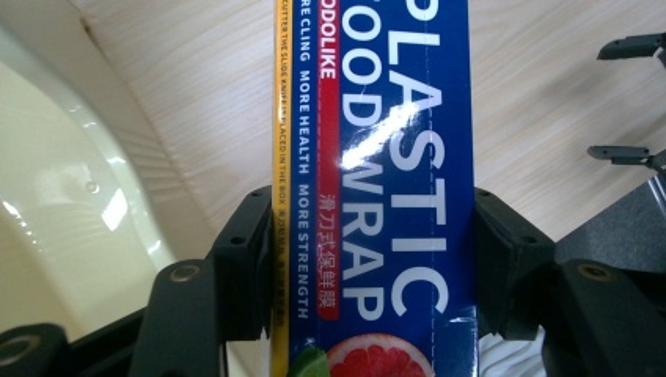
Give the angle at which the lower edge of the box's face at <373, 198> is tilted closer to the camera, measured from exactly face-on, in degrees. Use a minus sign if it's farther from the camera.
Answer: 5
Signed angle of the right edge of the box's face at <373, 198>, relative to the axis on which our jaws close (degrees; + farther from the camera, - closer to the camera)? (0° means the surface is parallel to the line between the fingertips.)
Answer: 3
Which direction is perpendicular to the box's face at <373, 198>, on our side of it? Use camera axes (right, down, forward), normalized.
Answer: [0.05, -0.11, -0.99]
